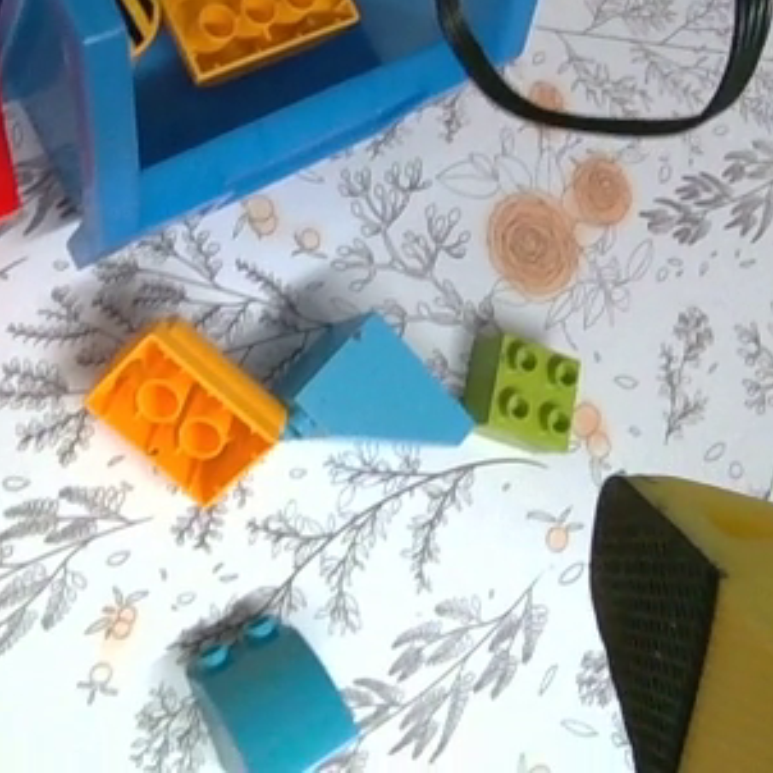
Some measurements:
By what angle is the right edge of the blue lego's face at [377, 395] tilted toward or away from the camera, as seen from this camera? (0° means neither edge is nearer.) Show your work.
Normal (right, down, forward): [0.45, -0.06, -0.89]
Result: Away from the camera by 26°.

